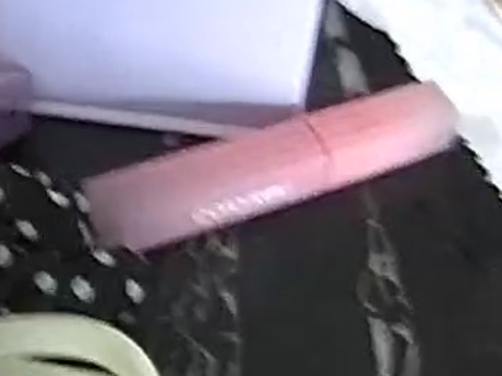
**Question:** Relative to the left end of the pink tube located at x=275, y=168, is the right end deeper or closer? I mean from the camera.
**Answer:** Deeper

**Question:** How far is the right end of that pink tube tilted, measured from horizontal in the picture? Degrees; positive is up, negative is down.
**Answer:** 17

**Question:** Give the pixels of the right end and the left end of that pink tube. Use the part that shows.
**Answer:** x=454, y=110 and x=93, y=224

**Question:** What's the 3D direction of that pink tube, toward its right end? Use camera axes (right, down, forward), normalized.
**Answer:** x=0.87, y=-0.27, z=0.41

